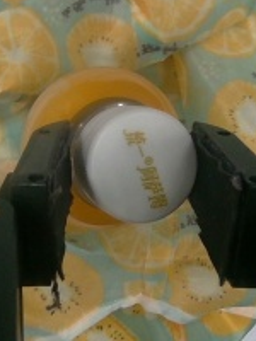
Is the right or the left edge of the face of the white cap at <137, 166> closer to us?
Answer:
the left edge
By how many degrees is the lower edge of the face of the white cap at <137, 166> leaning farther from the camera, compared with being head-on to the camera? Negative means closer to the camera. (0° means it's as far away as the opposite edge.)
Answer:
0
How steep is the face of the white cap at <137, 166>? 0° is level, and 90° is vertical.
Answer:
8 deg
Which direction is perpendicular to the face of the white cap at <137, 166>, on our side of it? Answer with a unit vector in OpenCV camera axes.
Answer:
[0.23, 0.02, -0.97]
